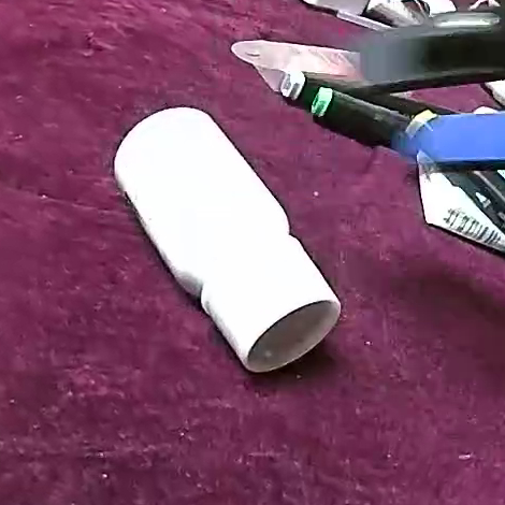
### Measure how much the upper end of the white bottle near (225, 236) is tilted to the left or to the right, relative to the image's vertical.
To the left by 33 degrees

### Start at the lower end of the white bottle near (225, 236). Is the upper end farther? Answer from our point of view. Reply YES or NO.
YES

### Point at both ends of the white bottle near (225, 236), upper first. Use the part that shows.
(148, 116) and (304, 356)

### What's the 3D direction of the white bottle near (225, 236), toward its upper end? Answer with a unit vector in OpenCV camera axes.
[-0.49, -0.73, 0.48]

